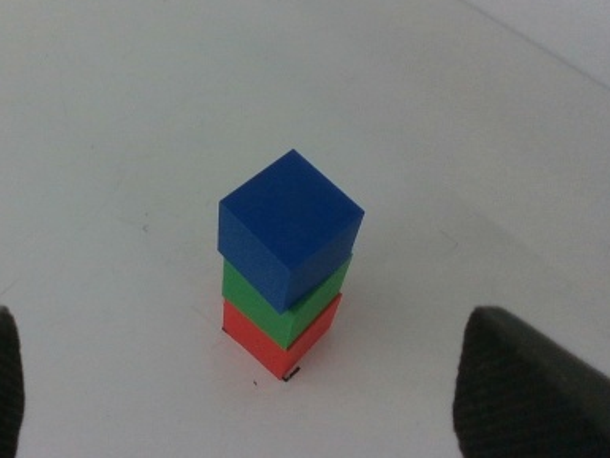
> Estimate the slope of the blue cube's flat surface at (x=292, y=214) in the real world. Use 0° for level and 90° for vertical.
3 degrees
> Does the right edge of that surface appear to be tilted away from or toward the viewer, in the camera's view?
away
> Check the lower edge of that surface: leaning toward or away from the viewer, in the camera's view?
toward
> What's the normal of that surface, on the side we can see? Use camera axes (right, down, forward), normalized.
[0.16, -0.43, -0.89]
